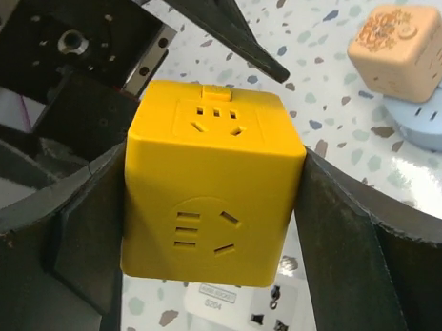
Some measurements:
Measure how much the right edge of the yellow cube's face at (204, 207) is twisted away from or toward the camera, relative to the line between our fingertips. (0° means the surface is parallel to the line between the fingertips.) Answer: 0 deg
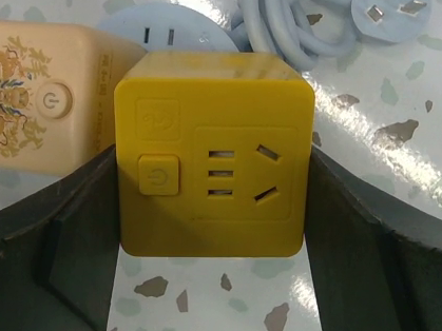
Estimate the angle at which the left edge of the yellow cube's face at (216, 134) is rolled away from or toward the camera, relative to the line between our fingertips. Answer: toward the camera by 2 deg
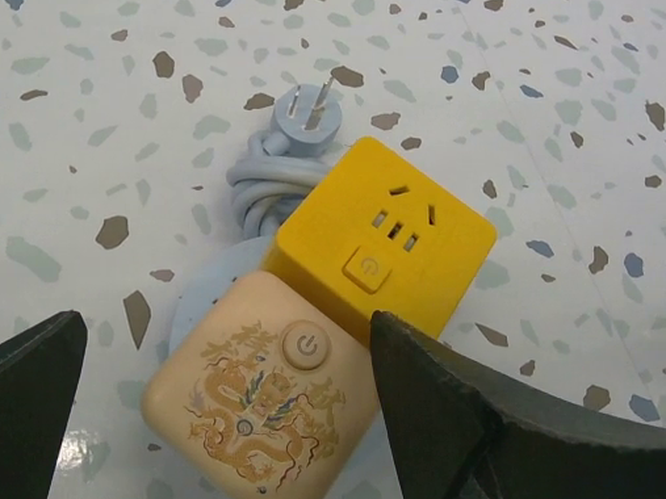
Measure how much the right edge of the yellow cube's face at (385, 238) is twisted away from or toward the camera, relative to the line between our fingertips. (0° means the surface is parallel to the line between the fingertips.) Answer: away from the camera by 8 deg
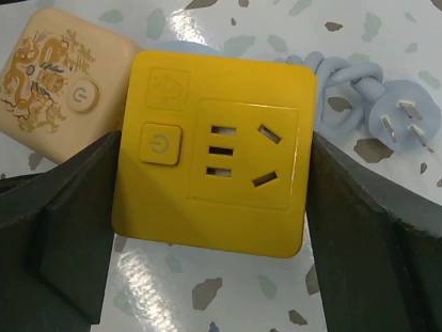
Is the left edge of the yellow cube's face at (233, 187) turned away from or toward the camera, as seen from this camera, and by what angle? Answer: 0 deg
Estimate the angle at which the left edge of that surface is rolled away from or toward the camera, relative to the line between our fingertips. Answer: away from the camera by 3 deg
